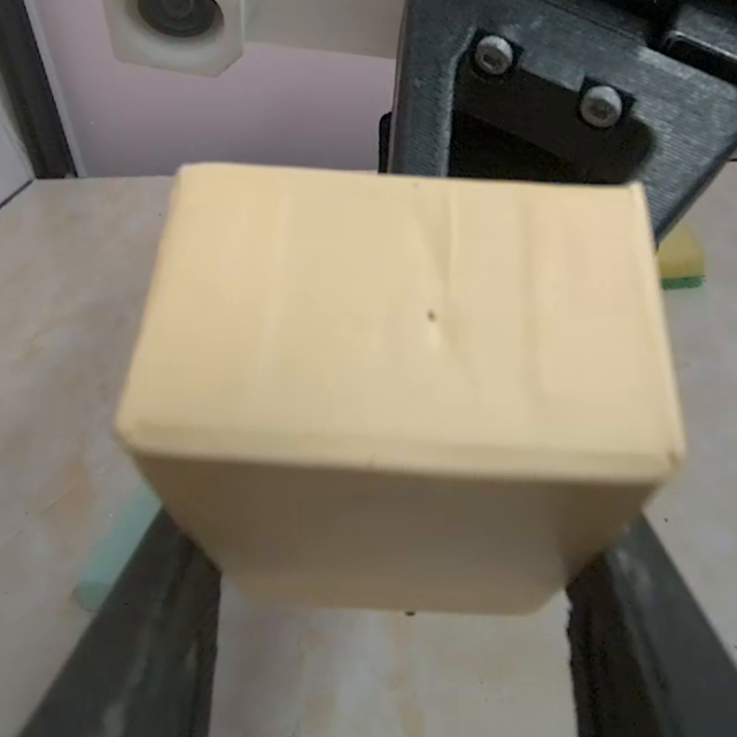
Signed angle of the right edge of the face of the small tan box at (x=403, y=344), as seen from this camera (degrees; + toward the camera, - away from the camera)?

0

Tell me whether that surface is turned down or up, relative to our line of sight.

Up

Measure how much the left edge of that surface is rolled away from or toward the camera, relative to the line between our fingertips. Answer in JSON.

{"direction": "away", "degrees": 1}

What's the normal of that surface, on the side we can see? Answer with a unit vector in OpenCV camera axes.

x=-0.04, y=-0.30, z=-0.95

